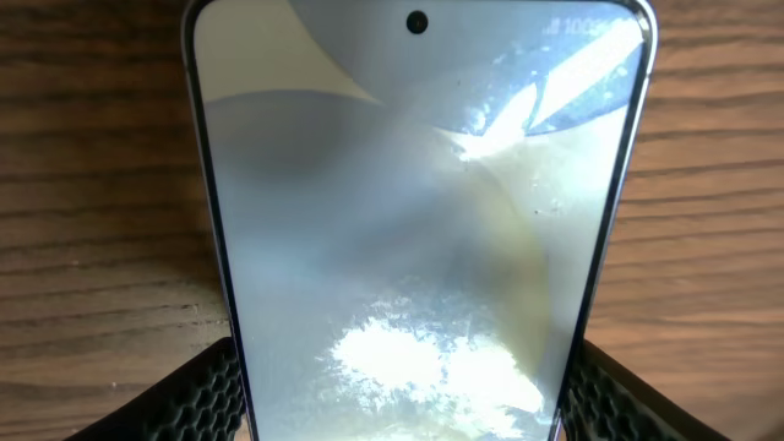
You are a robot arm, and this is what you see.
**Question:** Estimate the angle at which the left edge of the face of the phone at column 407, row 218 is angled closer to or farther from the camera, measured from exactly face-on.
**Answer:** Closer to the camera by 3°.

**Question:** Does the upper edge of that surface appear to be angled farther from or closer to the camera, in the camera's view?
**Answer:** Closer to the camera.

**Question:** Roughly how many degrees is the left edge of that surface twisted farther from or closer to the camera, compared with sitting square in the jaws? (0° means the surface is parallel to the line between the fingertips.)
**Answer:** Closer to the camera by 1°.

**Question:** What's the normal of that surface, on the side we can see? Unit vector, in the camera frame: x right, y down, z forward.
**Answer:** (0.01, 0.38, -0.93)

